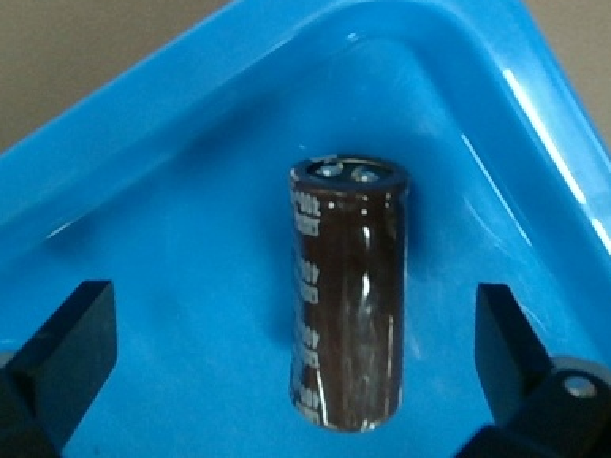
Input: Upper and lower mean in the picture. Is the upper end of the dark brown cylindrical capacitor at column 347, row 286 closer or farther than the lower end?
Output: Closer
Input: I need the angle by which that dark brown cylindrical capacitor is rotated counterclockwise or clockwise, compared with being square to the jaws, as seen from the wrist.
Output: 1° clockwise
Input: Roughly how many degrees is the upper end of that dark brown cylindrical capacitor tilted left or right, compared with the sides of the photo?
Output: 1° right
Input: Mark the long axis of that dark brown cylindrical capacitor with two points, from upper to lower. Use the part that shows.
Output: column 349, row 158 and column 346, row 430
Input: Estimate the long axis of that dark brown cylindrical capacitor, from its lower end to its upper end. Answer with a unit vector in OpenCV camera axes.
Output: (-0.01, -0.91, -0.42)
